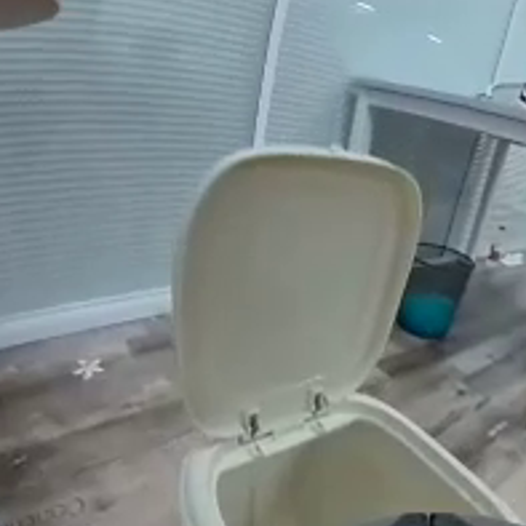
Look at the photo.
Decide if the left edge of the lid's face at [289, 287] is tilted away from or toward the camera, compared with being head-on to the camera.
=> toward
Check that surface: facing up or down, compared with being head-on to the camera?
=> down
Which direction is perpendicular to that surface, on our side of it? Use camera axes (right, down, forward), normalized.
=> (0.38, 0.41, -0.83)
